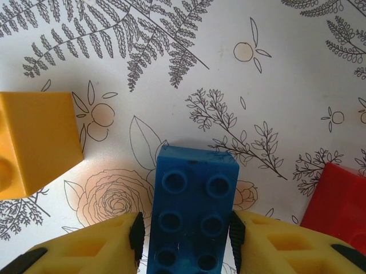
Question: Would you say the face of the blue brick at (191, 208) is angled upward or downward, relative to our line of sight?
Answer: Down.

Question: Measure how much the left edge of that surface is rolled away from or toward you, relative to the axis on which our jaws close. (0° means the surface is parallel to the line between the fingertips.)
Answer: 0 deg.

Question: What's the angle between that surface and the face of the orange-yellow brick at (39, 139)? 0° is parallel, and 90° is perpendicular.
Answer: 90 deg.

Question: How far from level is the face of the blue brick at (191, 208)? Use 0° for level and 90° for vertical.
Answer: 1 deg.

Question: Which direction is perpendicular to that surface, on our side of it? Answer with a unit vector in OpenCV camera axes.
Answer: [0.00, 0.17, -0.98]

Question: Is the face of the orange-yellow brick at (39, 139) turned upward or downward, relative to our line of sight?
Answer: Up.

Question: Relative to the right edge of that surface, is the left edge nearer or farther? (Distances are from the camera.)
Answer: Nearer.

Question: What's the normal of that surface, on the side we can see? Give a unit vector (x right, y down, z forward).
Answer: [1.00, -0.10, -0.02]

